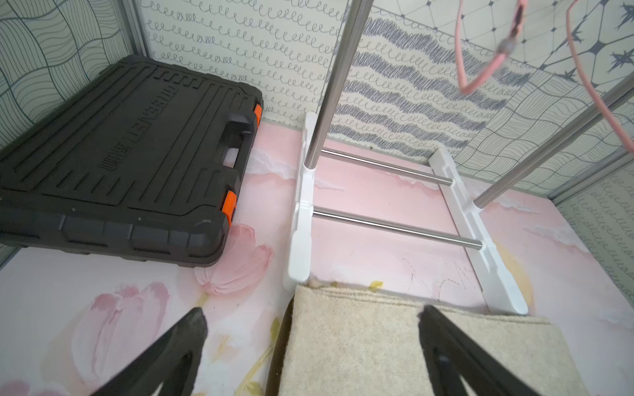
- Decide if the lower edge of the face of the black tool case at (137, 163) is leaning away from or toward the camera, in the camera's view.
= Toward
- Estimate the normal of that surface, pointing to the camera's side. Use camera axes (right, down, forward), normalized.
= x=0.25, y=-0.61, z=-0.75
